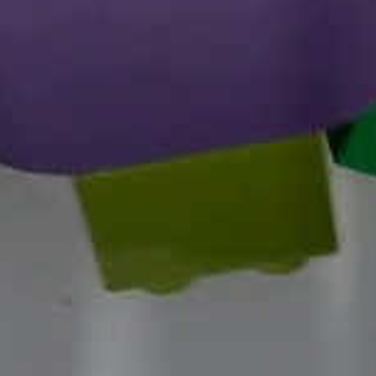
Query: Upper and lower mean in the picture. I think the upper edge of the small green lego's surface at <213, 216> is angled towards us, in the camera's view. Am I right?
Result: Yep.
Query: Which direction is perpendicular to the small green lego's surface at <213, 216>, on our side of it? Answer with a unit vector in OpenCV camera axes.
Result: x=0.07, y=0.58, z=-0.81
